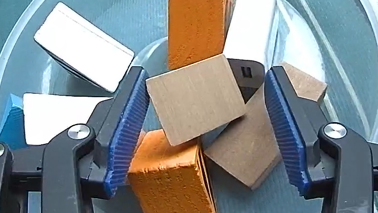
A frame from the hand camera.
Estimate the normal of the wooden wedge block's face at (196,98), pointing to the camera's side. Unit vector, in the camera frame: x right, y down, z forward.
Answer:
(0.29, 0.05, -0.96)
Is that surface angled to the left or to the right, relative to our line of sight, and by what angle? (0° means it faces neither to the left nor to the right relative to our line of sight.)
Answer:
To the right by 18 degrees.
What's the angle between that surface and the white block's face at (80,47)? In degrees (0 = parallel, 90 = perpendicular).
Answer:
6 degrees.
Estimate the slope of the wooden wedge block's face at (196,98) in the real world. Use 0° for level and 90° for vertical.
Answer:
41 degrees.
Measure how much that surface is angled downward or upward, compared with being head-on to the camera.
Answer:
Downward by 1 degree.
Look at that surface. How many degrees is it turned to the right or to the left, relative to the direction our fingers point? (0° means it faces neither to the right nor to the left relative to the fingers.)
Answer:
To the right by 24 degrees.
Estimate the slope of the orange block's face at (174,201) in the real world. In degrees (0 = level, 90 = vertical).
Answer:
43 degrees.
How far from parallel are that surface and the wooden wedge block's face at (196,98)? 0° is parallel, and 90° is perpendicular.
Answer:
28 degrees.
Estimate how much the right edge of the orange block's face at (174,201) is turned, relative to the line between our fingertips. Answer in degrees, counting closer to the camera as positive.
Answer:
2
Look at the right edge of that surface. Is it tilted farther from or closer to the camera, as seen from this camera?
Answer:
Closer to the camera.
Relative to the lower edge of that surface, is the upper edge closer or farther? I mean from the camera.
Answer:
Closer.
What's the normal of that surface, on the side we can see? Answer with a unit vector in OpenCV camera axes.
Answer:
(-0.09, 0.34, -0.94)
